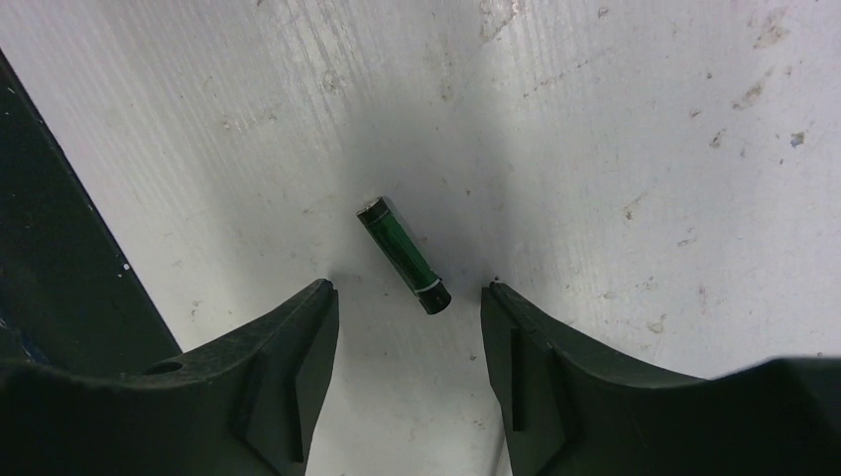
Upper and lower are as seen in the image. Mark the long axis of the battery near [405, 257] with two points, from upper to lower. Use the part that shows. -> [367, 205] and [443, 309]
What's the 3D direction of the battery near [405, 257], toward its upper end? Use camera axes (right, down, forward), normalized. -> (-0.55, -0.78, -0.30)
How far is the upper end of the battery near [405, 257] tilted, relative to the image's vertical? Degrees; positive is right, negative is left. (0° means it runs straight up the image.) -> -36
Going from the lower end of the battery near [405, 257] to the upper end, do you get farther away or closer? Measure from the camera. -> closer
